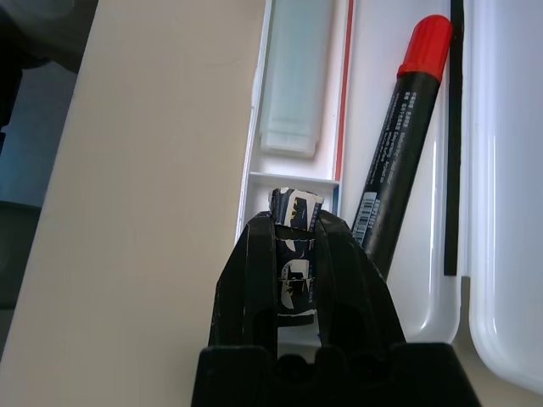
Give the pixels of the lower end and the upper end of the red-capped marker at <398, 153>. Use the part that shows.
<365, 271> and <436, 15>

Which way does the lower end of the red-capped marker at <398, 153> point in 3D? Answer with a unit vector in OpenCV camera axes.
x=-0.32, y=0.94, z=-0.16

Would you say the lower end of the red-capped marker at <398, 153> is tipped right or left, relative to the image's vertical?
Left.

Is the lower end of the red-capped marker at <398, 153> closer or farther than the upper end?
Closer.

